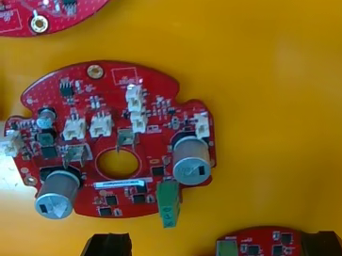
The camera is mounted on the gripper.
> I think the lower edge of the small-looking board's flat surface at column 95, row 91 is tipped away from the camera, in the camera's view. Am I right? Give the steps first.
Normal (right, down, forward): x=0.01, y=0.61, z=-0.79
Result: yep
